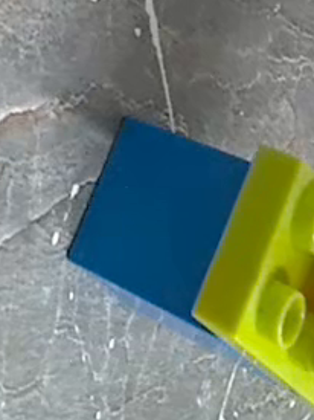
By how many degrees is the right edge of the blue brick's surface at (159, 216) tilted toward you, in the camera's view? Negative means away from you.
21
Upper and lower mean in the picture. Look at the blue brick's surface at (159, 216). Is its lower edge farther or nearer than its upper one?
nearer
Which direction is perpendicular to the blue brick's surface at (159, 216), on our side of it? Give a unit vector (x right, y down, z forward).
x=-0.35, y=-0.26, z=-0.90
